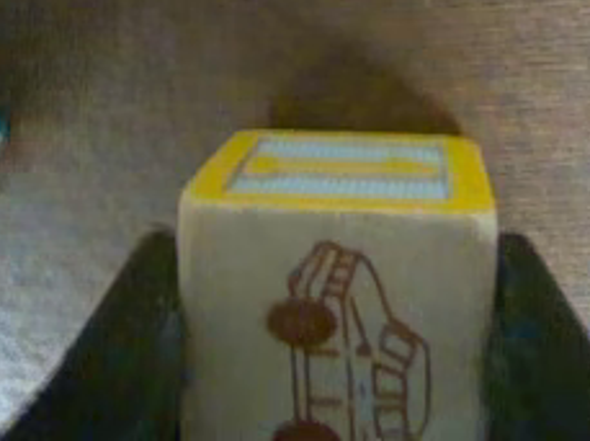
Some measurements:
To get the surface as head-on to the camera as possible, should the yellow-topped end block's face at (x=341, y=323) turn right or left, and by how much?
Turn it 4 degrees right
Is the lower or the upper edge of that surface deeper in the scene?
The lower edge
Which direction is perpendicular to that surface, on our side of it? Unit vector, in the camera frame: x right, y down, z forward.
x=-0.11, y=0.30, z=-0.95
